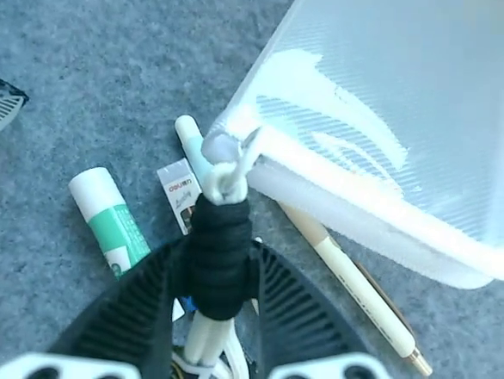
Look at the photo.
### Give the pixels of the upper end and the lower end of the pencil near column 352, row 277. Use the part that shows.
column 286, row 198 and column 431, row 373

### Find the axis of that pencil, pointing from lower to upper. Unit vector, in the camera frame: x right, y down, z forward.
x=-0.62, y=-0.77, z=0.12

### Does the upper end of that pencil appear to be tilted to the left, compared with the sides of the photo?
yes

